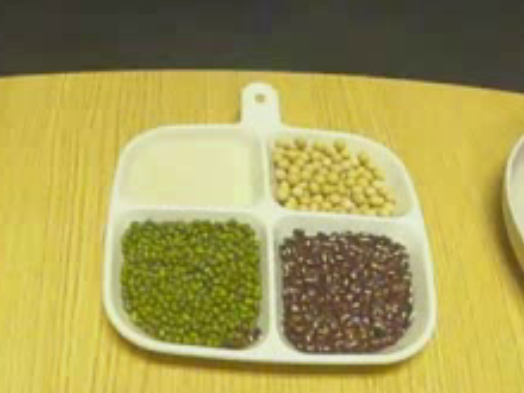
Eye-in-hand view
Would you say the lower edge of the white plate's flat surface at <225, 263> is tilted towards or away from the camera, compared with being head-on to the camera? towards
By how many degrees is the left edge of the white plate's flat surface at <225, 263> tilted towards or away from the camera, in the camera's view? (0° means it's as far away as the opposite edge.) towards by 3 deg
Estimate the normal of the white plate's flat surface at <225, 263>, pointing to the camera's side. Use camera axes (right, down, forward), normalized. (0.08, -0.67, -0.74)
